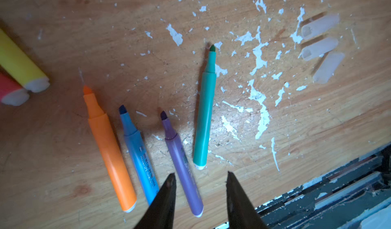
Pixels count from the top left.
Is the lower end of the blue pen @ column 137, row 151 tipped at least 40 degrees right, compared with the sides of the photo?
Nope.

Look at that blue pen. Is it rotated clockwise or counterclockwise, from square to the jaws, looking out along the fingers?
Counterclockwise.

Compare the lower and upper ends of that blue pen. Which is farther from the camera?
The lower end.

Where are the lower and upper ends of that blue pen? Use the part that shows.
column 155, row 201 and column 121, row 105

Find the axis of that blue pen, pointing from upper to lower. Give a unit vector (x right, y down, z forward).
x=0.25, y=0.93, z=0.25

